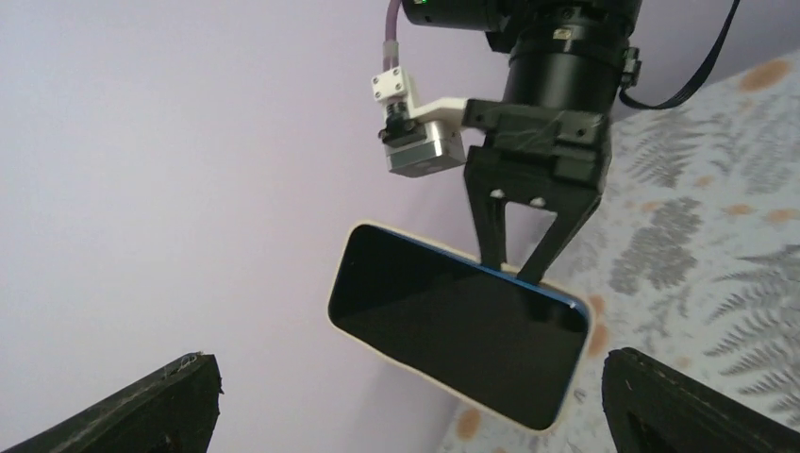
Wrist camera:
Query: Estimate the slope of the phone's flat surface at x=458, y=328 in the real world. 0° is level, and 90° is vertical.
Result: 52 deg
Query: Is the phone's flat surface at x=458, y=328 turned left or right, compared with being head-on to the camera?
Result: left
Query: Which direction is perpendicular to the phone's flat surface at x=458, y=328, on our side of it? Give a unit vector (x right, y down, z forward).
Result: (-0.45, -0.02, -0.89)
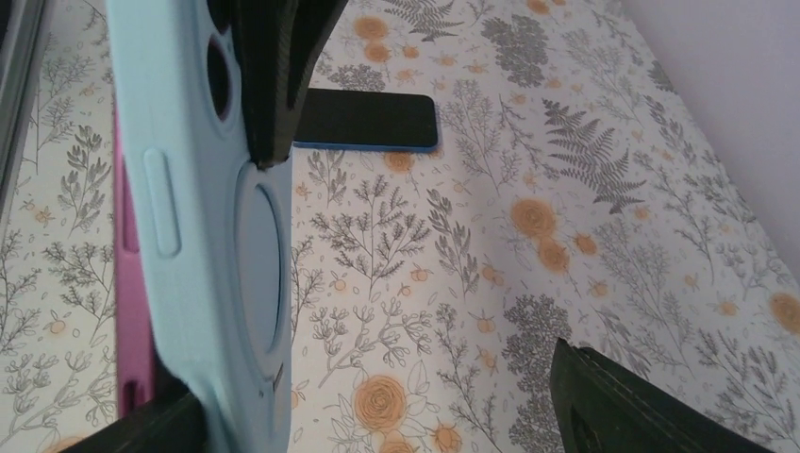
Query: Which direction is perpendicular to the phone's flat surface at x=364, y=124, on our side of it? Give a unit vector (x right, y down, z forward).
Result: (0.13, -0.44, -0.89)
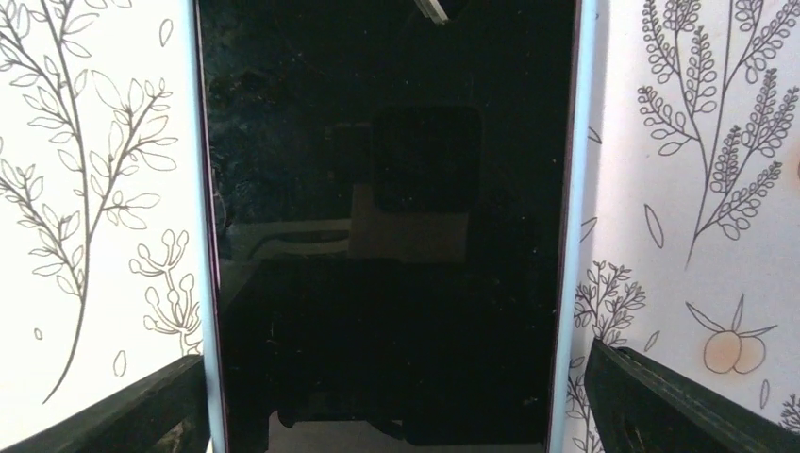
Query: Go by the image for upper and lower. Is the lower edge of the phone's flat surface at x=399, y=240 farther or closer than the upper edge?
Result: farther
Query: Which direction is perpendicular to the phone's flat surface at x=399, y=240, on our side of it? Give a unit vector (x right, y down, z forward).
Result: (0.01, 0.14, -0.99)
